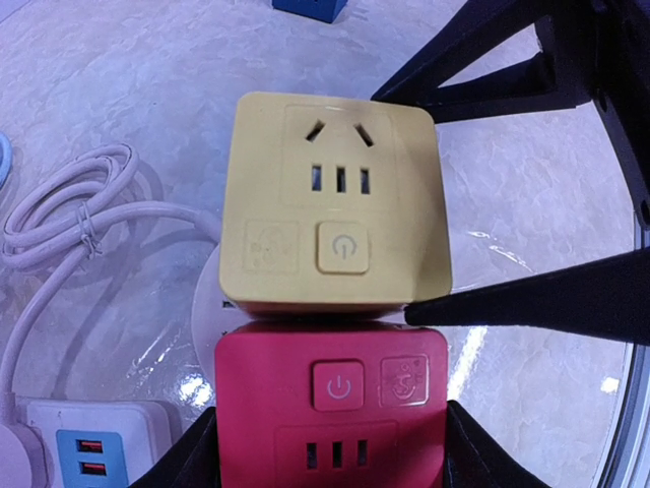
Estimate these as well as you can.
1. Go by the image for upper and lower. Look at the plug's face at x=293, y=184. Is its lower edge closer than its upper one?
yes
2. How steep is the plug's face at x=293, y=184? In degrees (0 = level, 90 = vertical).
8°
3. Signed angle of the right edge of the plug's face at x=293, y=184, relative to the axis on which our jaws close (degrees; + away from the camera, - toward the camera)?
8
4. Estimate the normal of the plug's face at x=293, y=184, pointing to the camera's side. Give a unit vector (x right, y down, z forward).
(0.12, -0.26, -0.96)
